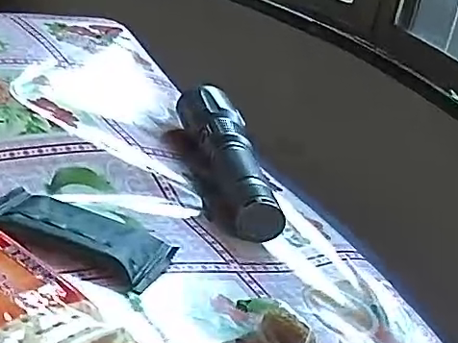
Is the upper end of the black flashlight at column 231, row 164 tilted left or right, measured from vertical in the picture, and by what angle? 24 degrees left
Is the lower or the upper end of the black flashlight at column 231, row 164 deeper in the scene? the upper end
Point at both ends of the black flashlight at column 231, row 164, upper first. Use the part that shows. column 194, row 88 and column 263, row 242
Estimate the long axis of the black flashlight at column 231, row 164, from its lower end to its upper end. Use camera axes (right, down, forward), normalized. (-0.22, -0.61, 0.76)
